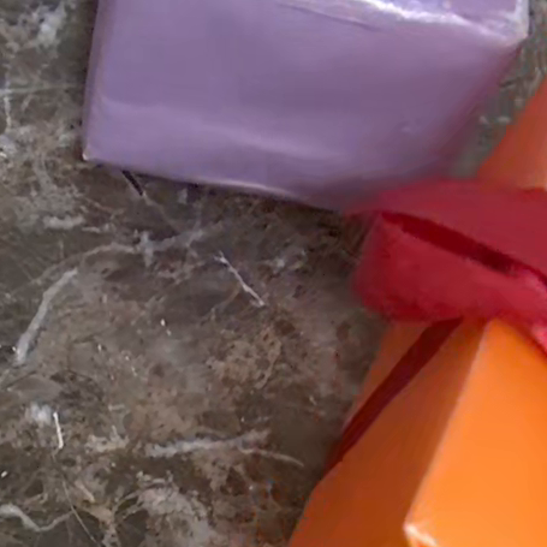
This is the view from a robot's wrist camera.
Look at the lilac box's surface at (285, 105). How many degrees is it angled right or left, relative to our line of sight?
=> 0 degrees
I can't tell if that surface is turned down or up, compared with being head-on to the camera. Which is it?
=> down
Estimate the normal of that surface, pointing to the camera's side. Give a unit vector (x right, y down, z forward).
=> x=-0.01, y=0.79, z=-0.62
